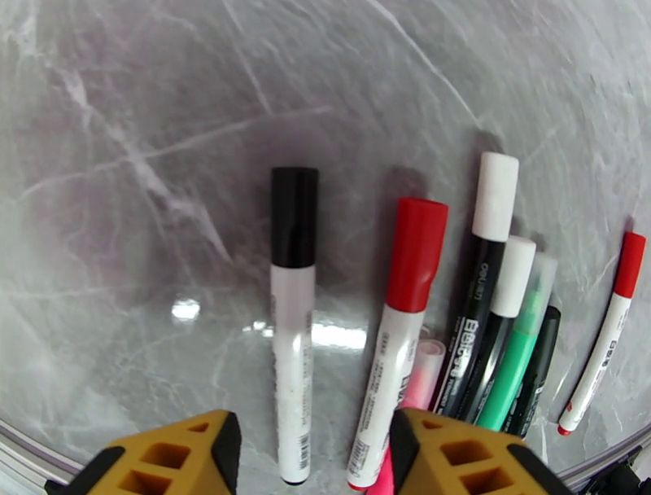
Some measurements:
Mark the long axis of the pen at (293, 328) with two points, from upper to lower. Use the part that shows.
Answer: (294, 167) and (295, 484)
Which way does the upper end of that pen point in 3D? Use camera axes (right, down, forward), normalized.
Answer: [0.04, -0.97, -0.25]
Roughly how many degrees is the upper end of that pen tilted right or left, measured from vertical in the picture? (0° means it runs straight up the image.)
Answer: 0°
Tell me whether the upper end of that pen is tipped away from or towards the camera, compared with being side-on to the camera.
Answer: towards
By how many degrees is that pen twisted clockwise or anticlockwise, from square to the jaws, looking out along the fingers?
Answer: 1° clockwise
